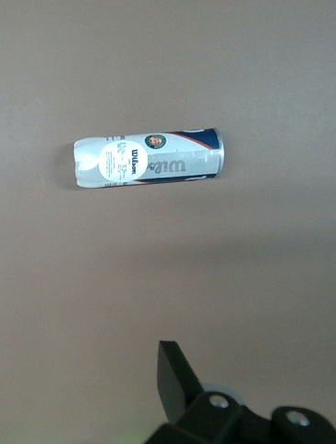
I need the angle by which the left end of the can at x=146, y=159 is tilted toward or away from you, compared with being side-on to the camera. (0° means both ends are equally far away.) 9° toward
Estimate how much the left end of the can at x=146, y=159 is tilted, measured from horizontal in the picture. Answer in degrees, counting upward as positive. -5
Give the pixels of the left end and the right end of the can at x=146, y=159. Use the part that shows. x=75, y=166 and x=224, y=153
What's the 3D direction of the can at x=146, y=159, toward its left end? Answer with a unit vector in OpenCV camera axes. [-0.98, 0.08, -0.19]
